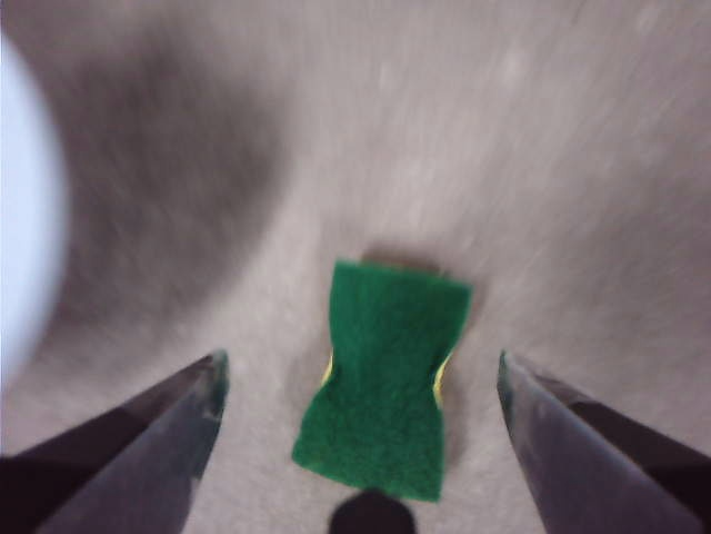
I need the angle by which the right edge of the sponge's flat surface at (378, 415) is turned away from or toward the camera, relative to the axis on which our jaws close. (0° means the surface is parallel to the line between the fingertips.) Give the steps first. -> Normal (right, down, forward): (-0.01, -0.22, -0.98)
Line between the fingertips: (1.00, 0.01, -0.01)
Result: 0°
